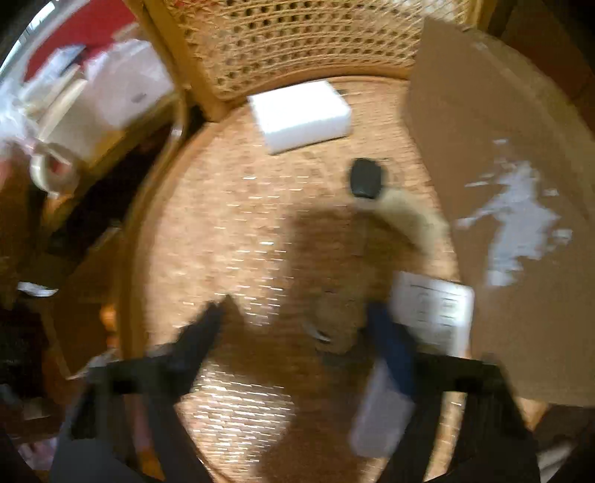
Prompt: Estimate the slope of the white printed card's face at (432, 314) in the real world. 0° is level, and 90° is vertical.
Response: 0 degrees

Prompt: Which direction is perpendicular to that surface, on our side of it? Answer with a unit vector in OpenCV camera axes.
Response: x=-0.08, y=-0.34, z=-0.94

